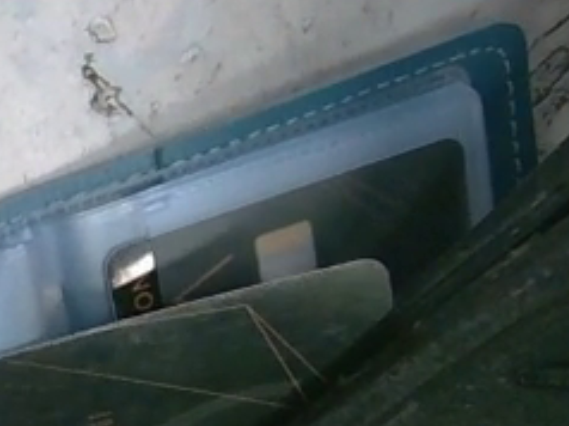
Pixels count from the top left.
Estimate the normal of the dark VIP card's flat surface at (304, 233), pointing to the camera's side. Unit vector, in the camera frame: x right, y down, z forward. [0.44, 0.03, -0.90]
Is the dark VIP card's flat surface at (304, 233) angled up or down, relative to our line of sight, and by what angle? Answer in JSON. {"direction": "down", "degrees": 3}
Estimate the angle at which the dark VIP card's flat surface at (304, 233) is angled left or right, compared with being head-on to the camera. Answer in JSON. {"direction": "right", "degrees": 27}
